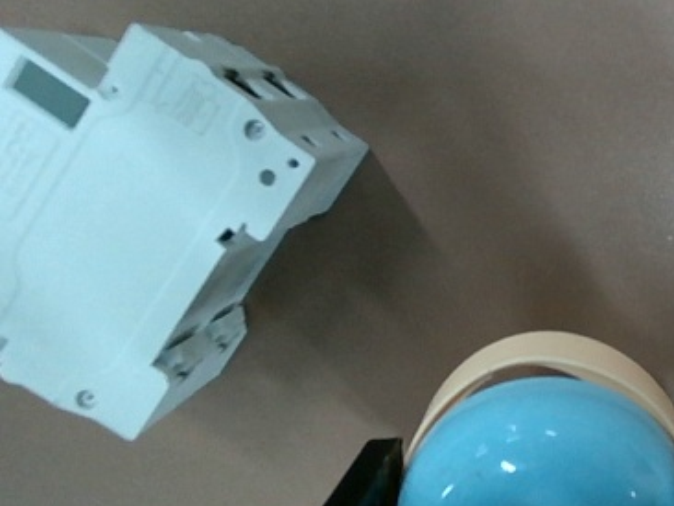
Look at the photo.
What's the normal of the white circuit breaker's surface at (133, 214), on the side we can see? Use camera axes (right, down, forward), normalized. x=-0.32, y=0.22, z=-0.92
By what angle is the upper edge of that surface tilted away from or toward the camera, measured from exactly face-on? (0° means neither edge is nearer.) Toward the camera by 11 degrees.
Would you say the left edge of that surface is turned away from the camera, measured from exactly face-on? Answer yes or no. Yes.
